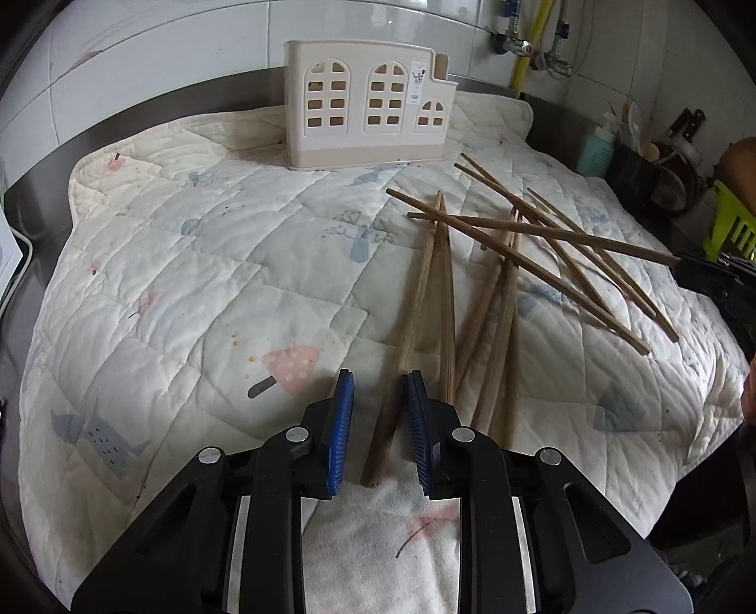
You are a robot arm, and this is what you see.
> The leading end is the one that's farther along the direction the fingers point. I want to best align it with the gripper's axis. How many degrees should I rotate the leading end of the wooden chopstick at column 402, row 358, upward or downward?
Turn it downward by 33°.
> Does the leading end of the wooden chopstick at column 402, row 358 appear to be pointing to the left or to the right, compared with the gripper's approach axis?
To the right.
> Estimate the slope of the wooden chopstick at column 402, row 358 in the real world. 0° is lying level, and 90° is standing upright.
1°.
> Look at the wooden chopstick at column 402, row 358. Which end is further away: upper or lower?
The upper end.
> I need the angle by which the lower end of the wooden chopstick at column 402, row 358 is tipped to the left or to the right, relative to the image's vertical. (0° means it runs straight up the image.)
To the left by 14°.
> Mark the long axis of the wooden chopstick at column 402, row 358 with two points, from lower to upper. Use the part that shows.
column 367, row 487 and column 433, row 228
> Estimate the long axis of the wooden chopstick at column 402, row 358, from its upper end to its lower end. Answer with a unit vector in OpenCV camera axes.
(-0.26, 0.73, -0.64)
